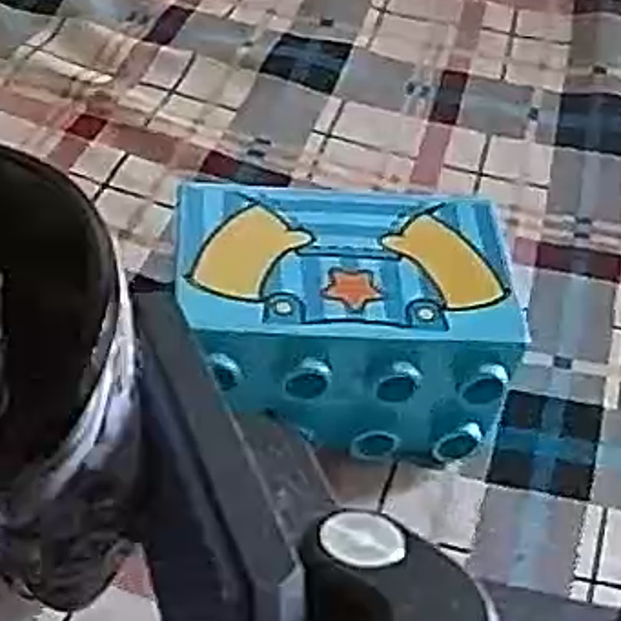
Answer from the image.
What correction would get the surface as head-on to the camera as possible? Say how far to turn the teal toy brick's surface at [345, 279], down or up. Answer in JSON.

{"turn": "down", "degrees": 46}

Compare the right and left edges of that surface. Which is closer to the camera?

Left.

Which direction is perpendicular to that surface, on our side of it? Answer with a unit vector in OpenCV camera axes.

x=0.16, y=-0.69, z=-0.71

